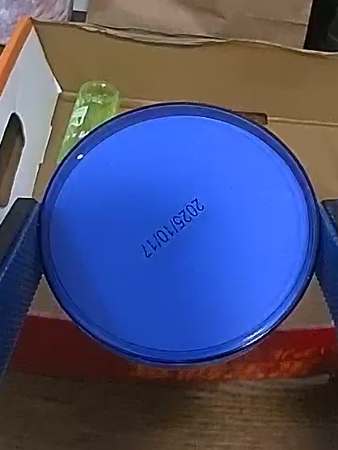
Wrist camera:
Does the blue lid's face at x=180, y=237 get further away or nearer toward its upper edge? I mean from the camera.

further away

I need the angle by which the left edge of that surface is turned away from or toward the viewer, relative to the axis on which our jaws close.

away by 1 deg

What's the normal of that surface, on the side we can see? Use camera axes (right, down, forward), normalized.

x=-0.01, y=-0.28, z=-0.96

